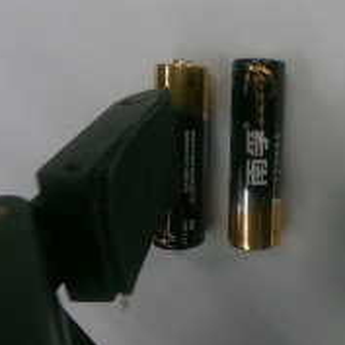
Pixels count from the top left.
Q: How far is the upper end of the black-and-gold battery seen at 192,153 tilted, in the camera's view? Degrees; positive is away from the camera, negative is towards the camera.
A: -4
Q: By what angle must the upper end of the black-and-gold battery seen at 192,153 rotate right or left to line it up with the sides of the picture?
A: turn it 1° left
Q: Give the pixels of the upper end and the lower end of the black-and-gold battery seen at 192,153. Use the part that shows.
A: 195,61 and 190,248
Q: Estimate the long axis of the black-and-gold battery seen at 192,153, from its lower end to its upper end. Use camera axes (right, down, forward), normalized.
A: x=0.01, y=-0.99, z=-0.12
